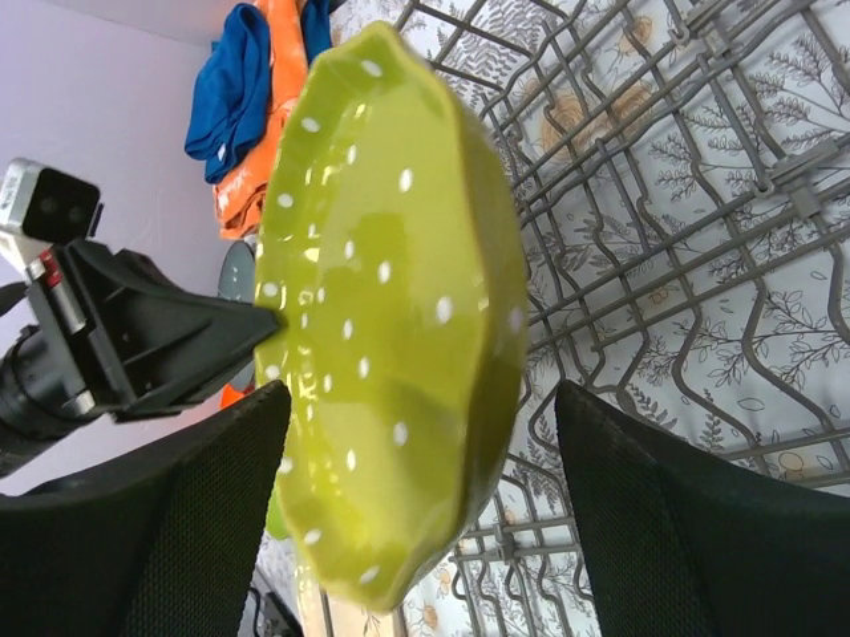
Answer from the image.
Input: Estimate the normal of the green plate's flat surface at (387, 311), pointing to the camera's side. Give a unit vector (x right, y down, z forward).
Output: x=-0.88, y=-0.01, z=-0.48
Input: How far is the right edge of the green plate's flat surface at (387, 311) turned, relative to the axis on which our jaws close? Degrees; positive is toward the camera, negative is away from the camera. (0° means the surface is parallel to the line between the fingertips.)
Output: 61
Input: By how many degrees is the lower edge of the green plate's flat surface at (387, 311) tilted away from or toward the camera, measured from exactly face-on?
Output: 2° toward the camera
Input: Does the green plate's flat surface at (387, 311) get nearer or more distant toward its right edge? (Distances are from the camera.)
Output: nearer
